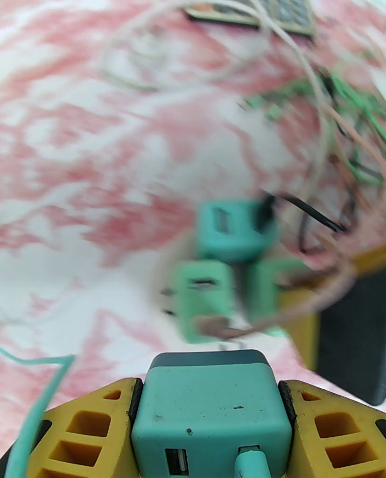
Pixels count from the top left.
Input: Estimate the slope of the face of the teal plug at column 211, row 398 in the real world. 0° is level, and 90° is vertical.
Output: 66 degrees
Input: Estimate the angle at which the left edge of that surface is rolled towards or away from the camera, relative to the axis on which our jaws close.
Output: 3 degrees away
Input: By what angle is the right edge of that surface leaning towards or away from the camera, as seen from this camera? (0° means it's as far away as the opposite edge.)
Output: 3 degrees towards
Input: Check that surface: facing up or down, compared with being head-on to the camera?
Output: Up
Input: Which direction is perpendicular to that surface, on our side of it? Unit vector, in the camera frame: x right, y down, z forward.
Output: [-0.05, -0.97, -0.25]
